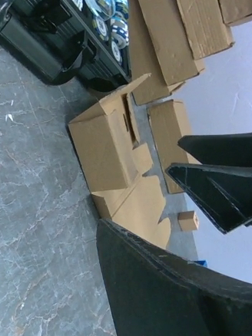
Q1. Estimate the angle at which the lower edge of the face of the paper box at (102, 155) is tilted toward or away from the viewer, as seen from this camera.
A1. away by 20°

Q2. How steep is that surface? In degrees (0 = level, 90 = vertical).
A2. 88°

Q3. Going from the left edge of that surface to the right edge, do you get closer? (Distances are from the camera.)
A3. yes

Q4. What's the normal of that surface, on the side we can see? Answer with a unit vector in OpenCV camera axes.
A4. x=-0.31, y=0.35, z=-0.88

